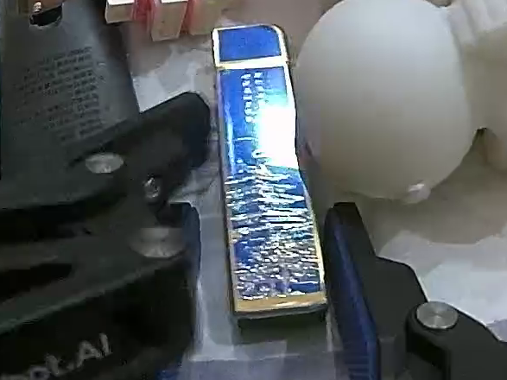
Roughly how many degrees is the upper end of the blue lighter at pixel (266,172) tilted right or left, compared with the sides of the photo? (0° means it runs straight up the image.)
Left by 5 deg.

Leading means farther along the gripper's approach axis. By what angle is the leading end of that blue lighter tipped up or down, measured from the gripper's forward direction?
Up by 37 deg.

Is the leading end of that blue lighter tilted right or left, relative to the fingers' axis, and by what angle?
Left by 5 deg.

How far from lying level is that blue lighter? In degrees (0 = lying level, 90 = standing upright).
0 deg.

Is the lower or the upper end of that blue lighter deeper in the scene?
Upper.

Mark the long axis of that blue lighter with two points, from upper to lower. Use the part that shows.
(251,23) and (279,320)

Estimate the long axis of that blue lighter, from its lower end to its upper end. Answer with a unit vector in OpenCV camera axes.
(-0.07, -0.88, 0.46)

